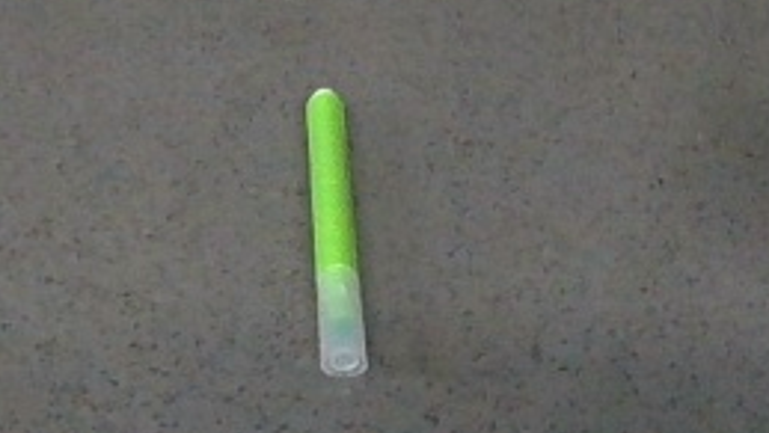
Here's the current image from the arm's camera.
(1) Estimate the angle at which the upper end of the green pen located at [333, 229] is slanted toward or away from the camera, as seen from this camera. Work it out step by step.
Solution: Ends: upper [323, 90]; lower [344, 375]
Axis, lower to upper (right, down, forward): (-0.08, -0.73, 0.68)
Result: 43 degrees away.
